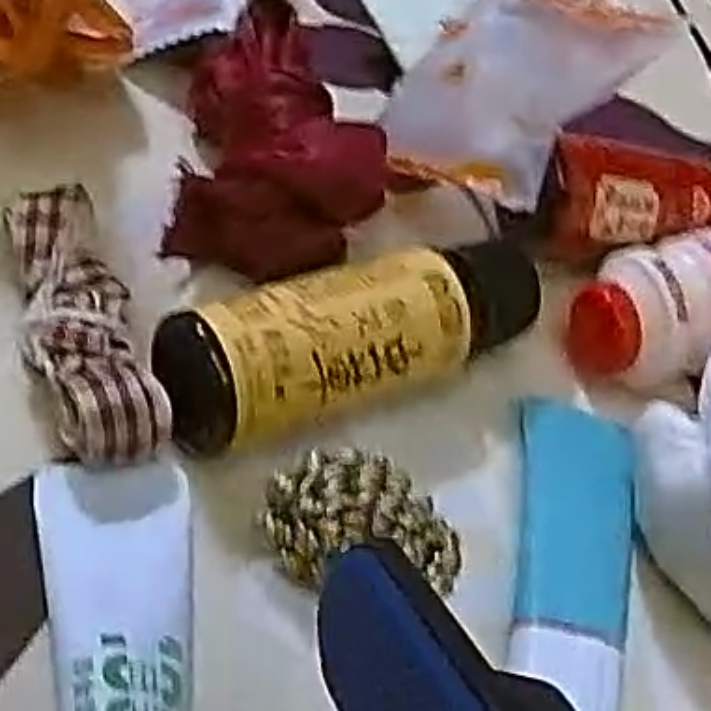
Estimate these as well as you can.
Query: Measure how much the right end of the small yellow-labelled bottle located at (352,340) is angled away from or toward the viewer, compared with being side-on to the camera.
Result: 35 deg away.
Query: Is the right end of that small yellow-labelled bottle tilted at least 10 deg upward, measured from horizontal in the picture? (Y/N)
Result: Y
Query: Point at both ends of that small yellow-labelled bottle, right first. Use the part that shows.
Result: (538,274) and (163,401)
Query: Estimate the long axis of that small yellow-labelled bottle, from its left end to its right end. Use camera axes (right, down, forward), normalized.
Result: (0.79, -0.26, 0.55)
